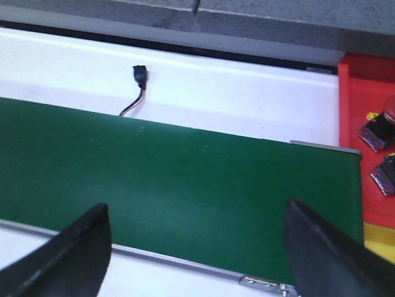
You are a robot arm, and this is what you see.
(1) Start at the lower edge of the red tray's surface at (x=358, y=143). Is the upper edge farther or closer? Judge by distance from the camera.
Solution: Farther
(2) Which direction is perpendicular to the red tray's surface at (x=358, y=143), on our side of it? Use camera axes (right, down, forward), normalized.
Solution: (-0.04, -0.46, -0.89)
